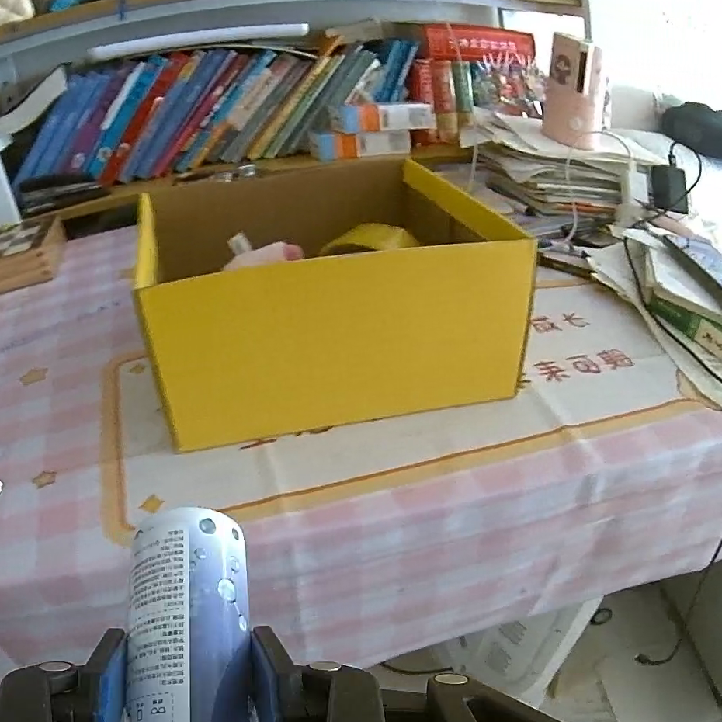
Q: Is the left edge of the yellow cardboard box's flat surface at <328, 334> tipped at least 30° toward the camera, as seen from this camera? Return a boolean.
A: false
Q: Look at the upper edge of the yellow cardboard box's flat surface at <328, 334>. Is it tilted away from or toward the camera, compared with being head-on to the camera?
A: toward
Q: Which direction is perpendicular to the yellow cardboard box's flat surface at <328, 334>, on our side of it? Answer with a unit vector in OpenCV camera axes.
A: [0.29, 0.54, -0.79]
